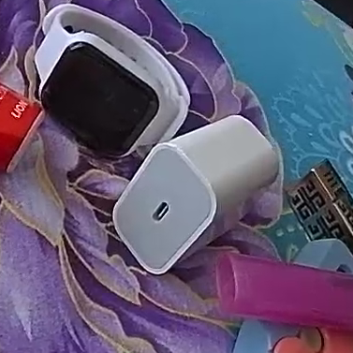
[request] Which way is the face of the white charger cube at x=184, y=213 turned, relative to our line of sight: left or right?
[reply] Left
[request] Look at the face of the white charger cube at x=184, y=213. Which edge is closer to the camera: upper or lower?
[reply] The upper edge
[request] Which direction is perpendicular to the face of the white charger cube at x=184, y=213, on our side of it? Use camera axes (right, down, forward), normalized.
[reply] x=-0.59, y=0.27, z=-0.76
